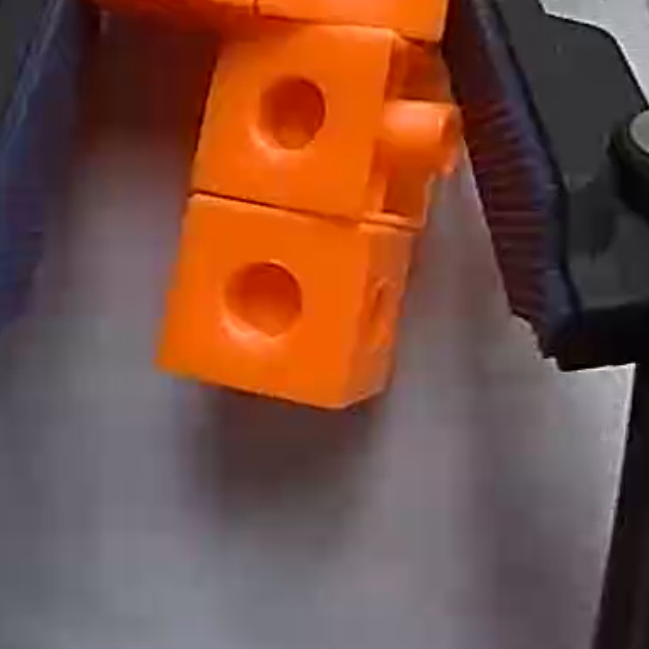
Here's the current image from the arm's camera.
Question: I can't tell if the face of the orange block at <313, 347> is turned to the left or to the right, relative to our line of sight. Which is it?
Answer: to the left

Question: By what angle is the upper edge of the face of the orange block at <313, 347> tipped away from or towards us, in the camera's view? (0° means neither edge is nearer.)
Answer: 12 degrees towards us

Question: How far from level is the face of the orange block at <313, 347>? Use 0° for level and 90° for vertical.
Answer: 11 degrees

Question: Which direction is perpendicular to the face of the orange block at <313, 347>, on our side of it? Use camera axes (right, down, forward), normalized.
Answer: (-0.13, 0.19, -0.97)

